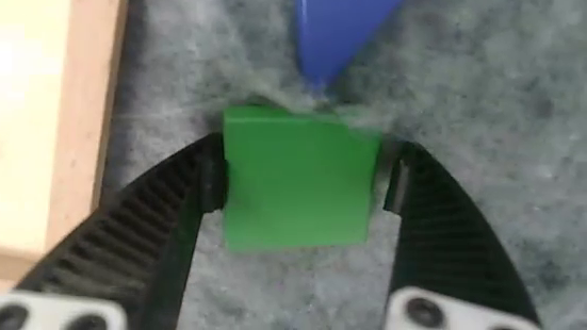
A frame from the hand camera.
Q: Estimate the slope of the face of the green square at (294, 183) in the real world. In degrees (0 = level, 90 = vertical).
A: 2°.
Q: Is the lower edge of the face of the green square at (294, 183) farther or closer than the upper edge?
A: Farther.
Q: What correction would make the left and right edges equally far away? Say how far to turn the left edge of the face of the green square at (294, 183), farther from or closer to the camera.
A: Turn it farther from the camera by 8°.
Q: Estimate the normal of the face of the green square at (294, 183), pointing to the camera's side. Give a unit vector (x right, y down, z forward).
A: [0.11, 0.53, -0.84]
